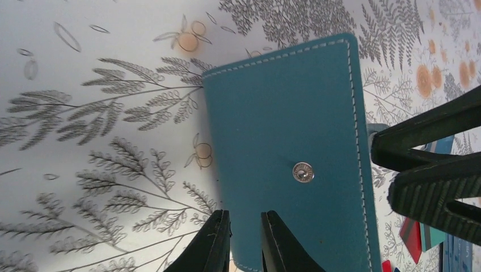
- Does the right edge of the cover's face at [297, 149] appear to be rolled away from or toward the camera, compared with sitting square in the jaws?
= toward
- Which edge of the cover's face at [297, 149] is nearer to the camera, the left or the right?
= right
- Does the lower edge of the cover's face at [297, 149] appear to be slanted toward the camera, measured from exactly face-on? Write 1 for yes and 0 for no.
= 0
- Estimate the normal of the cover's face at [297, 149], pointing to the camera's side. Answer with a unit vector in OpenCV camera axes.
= x=-0.58, y=0.13, z=-0.80
